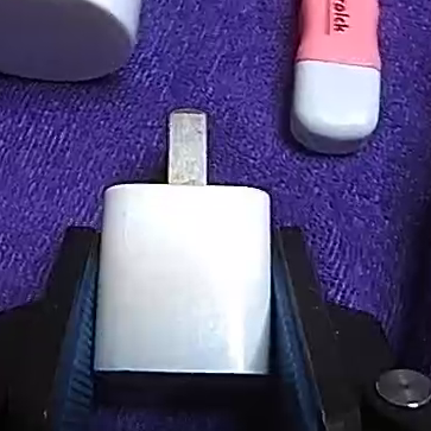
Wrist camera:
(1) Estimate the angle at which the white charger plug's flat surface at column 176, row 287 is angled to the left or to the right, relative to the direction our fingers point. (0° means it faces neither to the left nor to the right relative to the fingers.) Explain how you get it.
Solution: Normal (right, down, forward): [-0.01, -0.30, -0.95]
Fingers: [-0.05, -0.45, 0.89]
Result: To the left by 5 degrees
